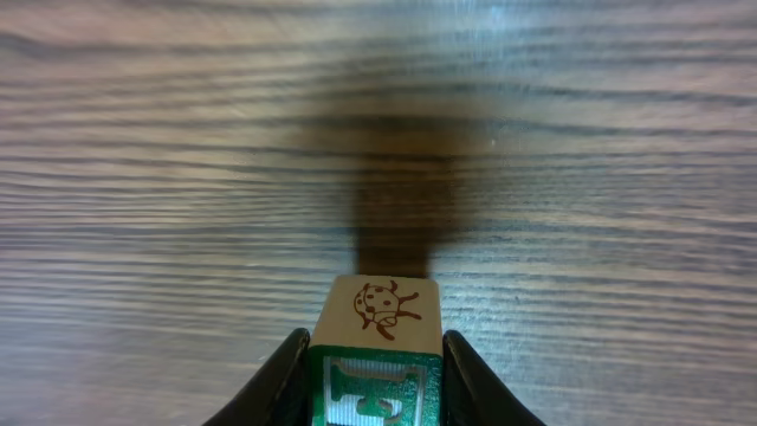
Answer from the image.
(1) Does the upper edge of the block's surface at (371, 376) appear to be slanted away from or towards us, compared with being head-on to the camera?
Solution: Towards.
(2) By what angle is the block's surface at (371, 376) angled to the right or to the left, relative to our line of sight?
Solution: 5 degrees left.
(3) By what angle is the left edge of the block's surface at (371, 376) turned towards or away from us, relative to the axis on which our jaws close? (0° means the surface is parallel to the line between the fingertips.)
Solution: 3 degrees away.
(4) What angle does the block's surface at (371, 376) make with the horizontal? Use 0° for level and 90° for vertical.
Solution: 4 degrees.
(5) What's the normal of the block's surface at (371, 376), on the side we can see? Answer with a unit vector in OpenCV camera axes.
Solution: (-0.06, 0.27, -0.96)
